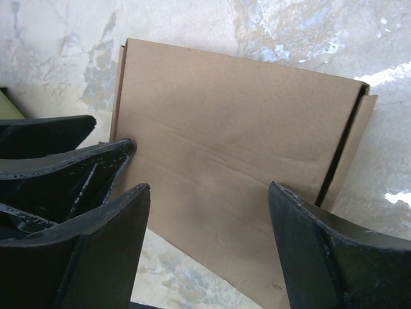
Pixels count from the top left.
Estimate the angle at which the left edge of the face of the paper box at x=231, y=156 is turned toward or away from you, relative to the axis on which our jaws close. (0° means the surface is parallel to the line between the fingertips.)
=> 32° away from me.
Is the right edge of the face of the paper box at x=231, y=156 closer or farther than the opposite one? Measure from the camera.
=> Closer.
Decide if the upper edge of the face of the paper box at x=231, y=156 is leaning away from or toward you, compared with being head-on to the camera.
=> Toward me.
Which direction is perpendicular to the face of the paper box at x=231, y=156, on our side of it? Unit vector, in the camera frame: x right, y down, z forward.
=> (-0.55, 0.13, -0.82)
